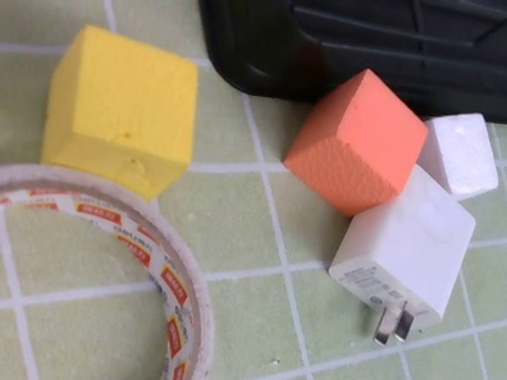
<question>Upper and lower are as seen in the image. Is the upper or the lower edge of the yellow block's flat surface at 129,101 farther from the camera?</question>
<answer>upper</answer>
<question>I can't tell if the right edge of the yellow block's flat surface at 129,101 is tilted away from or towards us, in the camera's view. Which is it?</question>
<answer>away</answer>
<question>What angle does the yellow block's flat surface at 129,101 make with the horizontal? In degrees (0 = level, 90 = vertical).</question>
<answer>3°</answer>
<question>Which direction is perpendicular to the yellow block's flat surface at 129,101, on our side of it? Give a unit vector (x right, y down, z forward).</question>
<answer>x=0.45, y=-0.30, z=-0.84</answer>
